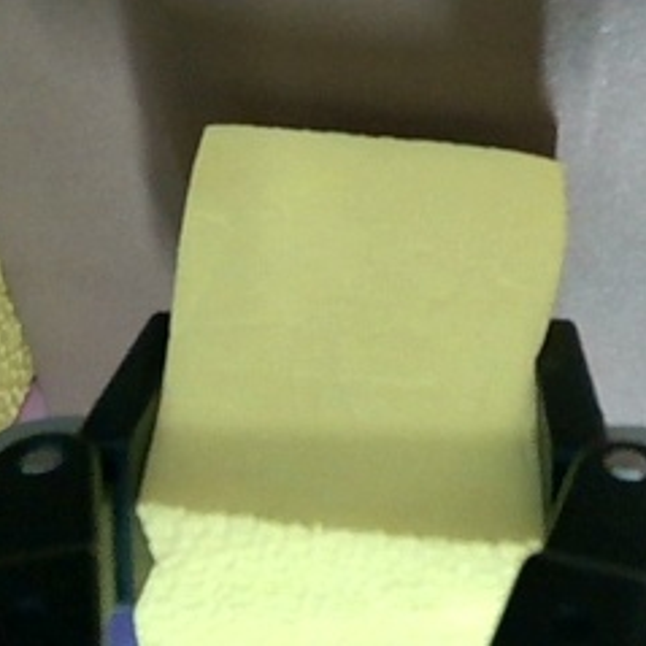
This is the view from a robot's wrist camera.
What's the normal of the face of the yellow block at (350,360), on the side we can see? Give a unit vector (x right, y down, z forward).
x=-0.04, y=-0.52, z=-0.85
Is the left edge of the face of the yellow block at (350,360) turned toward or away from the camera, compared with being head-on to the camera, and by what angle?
1 deg away from the camera
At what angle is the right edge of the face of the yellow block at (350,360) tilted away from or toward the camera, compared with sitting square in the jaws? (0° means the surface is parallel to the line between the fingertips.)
3 deg away from the camera
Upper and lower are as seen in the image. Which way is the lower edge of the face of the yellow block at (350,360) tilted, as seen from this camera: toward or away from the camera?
toward the camera
